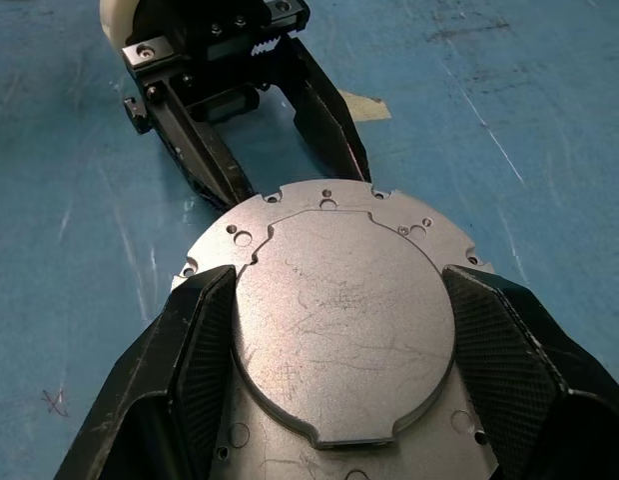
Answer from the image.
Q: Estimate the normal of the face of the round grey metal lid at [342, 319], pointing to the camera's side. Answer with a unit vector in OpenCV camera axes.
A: x=0.03, y=-0.61, z=-0.79
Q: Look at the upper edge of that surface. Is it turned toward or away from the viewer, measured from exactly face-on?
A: away
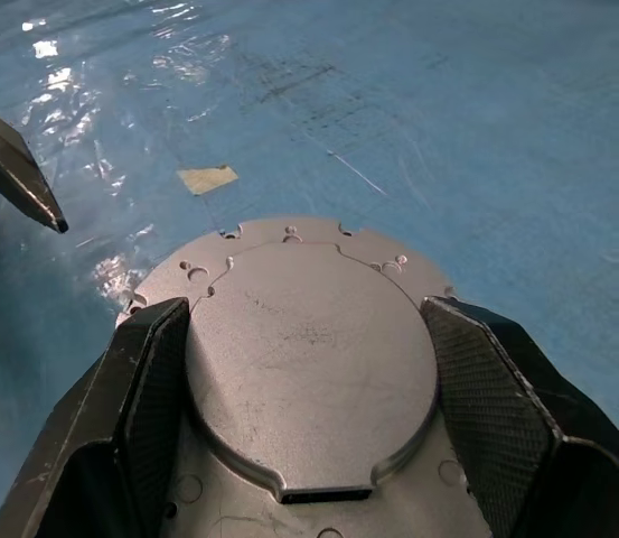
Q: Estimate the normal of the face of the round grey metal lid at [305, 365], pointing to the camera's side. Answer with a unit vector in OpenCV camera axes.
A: x=0.09, y=-0.69, z=-0.72
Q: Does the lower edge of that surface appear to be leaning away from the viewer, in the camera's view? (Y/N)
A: N
